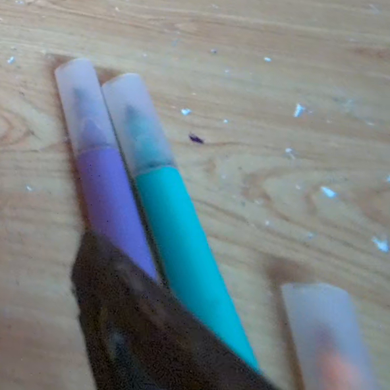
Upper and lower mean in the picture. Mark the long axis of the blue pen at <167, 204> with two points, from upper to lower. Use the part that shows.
<117, 76> and <233, 369>
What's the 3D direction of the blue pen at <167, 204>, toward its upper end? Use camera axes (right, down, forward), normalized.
[-0.28, -0.91, 0.31]
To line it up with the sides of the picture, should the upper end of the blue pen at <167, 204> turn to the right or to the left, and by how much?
Turn it right by 22 degrees.
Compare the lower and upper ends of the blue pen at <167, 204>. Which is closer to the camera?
Lower.
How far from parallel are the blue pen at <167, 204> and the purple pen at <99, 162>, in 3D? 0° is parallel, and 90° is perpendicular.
0 degrees.
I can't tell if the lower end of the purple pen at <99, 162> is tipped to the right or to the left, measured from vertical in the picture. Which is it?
Right.
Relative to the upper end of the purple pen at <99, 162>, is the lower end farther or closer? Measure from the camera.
Closer.
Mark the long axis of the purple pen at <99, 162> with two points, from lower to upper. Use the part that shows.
<138, 281> and <67, 61>
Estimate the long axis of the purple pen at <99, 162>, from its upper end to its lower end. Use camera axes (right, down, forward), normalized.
[0.28, 0.91, -0.30]
